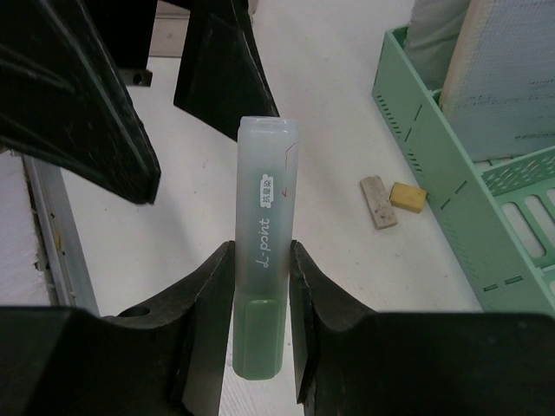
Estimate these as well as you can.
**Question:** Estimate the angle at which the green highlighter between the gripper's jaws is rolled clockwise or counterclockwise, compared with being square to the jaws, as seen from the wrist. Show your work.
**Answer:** Ends: upper (270,117); lower (256,379)
Axis, lower to upper (right, down, forward): (0.06, -0.98, -0.20)
Fingers: (0.01, -0.77, 0.64)
Result: 4 degrees clockwise.

